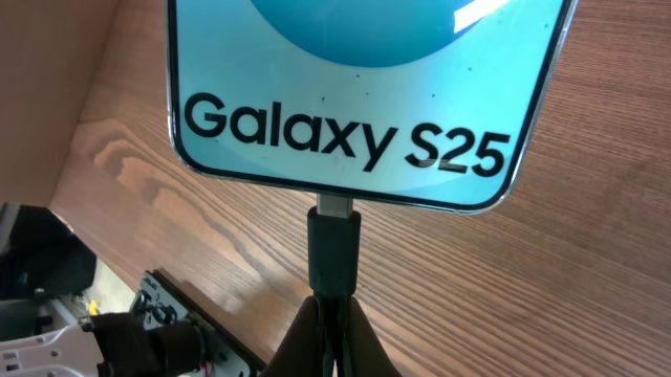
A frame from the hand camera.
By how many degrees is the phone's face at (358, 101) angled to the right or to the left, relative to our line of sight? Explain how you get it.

Normal (right, down, forward): [-0.07, 0.31, -0.95]
Result: 0 degrees.

